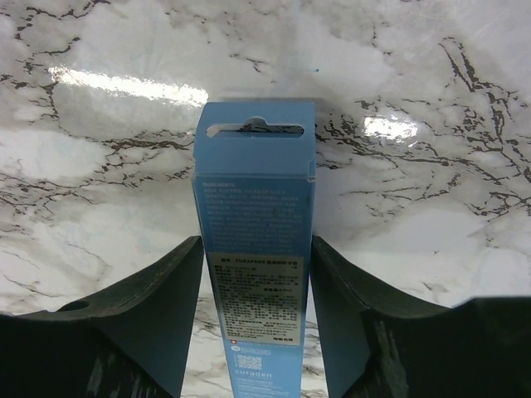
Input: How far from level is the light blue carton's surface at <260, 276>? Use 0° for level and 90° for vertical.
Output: 2°
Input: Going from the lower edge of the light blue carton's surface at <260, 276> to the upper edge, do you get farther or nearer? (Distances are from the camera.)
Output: nearer
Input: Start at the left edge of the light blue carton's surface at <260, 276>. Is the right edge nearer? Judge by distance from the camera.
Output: yes
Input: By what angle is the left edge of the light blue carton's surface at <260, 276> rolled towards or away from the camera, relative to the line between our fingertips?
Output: 6° away
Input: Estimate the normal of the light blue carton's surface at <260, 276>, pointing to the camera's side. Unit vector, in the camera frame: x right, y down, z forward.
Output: (-0.11, 0.55, -0.83)
